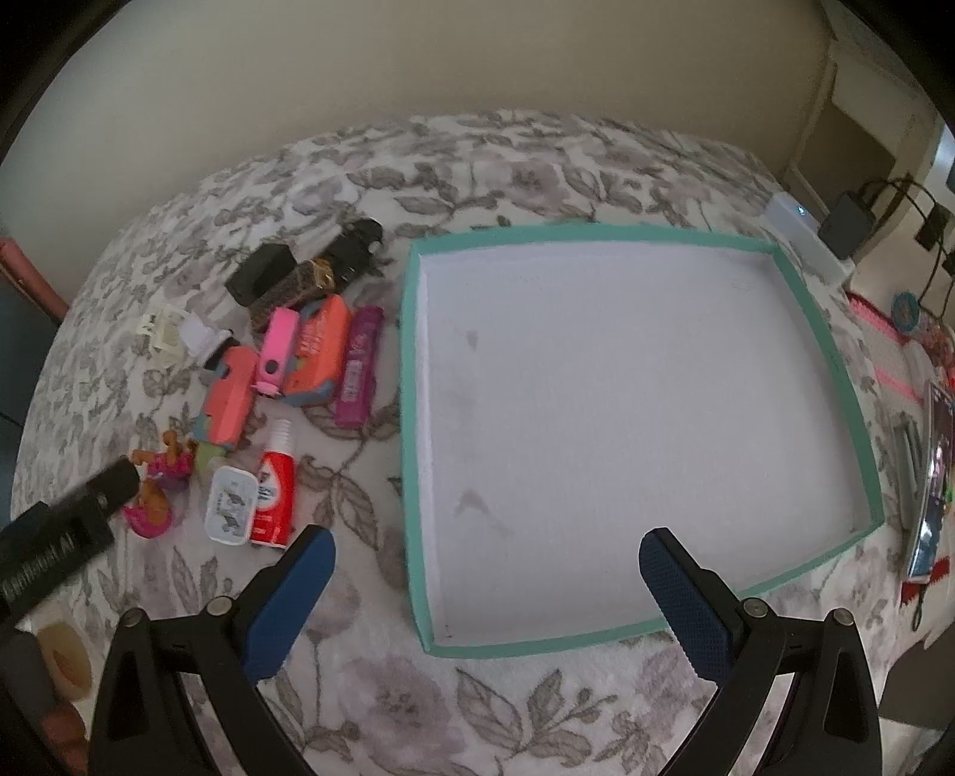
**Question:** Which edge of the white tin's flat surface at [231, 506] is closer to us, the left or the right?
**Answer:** the left edge

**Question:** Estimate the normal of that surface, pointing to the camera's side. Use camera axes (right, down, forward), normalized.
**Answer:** x=0.74, y=-0.02, z=-0.67

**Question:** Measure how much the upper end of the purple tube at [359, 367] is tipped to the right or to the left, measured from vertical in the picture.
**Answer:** 8 degrees to the right

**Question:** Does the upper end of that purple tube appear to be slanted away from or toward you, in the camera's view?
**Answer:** away from me

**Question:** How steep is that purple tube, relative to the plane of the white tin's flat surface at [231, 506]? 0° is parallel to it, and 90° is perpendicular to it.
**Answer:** 16 degrees

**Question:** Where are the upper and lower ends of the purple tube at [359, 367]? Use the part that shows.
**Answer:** [369, 305] and [351, 430]

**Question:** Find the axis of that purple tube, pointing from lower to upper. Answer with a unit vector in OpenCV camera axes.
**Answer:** x=-0.01, y=-0.91, z=0.42

